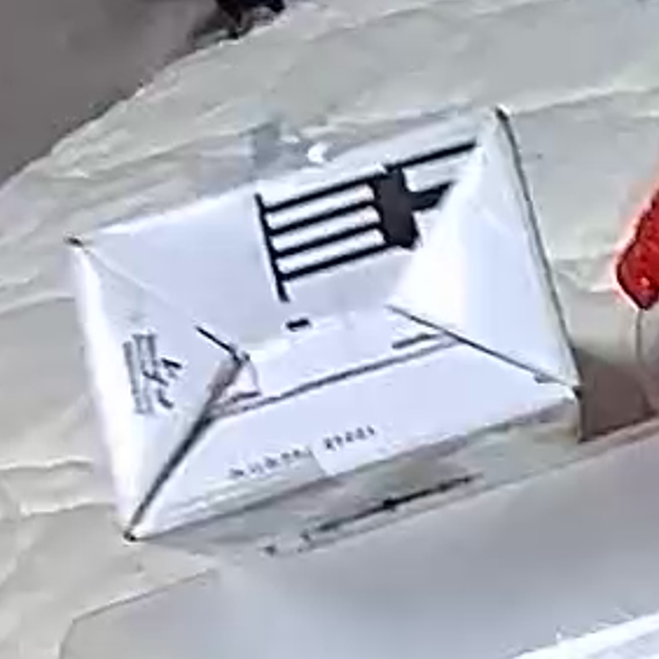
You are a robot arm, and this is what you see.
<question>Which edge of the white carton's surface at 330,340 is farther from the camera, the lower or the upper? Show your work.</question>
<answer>Normal (right, down, forward): x=-0.16, y=-0.17, z=-0.97
Result: the upper edge</answer>
